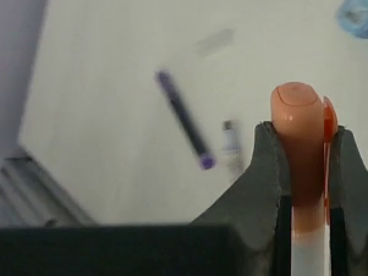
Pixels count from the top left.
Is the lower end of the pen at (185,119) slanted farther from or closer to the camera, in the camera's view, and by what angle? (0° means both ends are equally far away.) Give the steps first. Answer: Ends: lower (210,168); upper (159,71)
Axis, upper to lower (right, down, forward): (0.37, 0.74, -0.56)
Result: 36° closer to the camera
